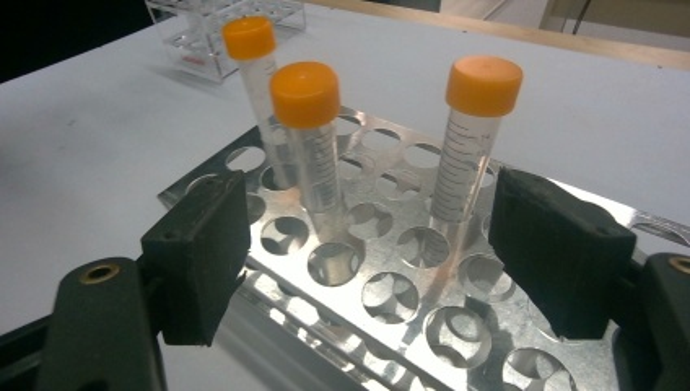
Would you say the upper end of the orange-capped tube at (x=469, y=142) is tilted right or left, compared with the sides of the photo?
right
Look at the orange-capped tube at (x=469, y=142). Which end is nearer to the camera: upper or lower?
upper
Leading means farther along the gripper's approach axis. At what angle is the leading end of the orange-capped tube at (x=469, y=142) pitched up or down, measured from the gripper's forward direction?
61 deg down
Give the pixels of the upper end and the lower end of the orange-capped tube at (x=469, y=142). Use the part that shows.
(x=493, y=56) and (x=447, y=220)
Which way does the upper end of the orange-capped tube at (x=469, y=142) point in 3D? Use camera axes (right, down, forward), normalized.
x=-0.03, y=-0.69, z=-0.73
